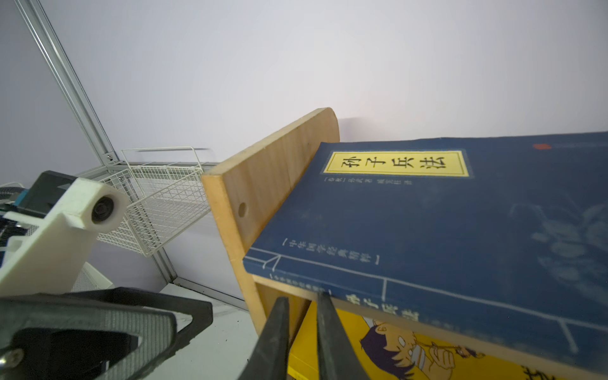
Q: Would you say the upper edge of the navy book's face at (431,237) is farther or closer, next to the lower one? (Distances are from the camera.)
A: Farther
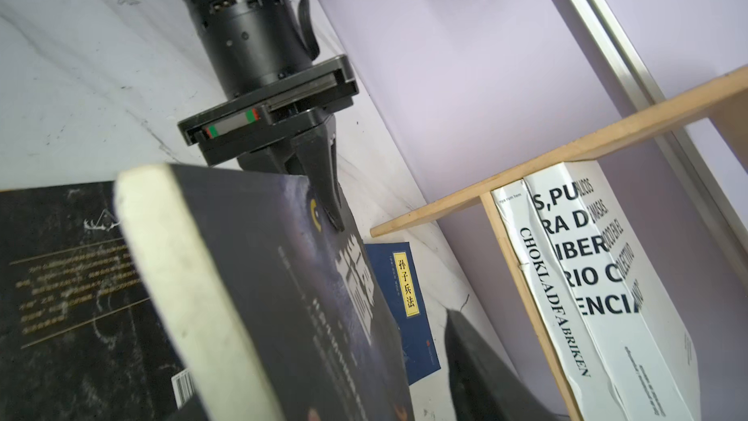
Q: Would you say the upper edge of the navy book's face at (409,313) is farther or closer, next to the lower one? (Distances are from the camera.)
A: Farther
